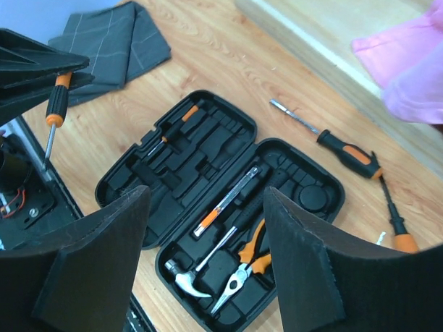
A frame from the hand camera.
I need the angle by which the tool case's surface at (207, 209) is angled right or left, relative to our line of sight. left by 14 degrees
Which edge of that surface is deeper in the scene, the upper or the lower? the upper edge
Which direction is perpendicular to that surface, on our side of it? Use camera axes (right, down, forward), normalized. x=-0.18, y=-0.37, z=-0.91
